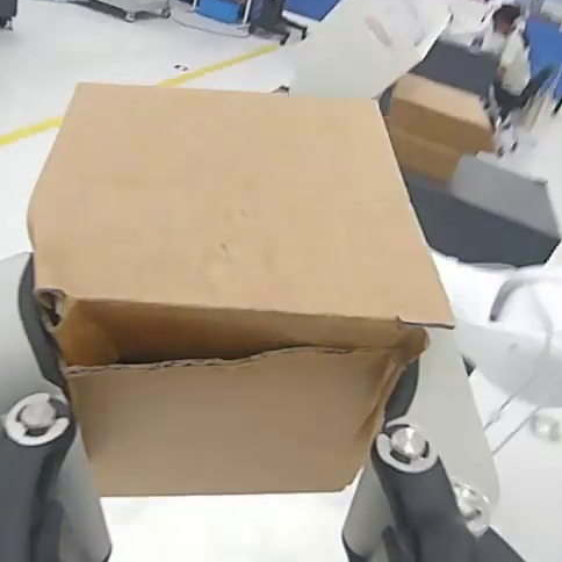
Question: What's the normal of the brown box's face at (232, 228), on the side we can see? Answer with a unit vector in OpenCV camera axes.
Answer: (0.14, -0.66, -0.74)

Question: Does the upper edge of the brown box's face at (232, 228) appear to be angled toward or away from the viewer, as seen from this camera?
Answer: away

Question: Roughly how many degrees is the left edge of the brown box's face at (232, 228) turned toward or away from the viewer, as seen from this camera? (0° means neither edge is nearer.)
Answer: 6 deg toward

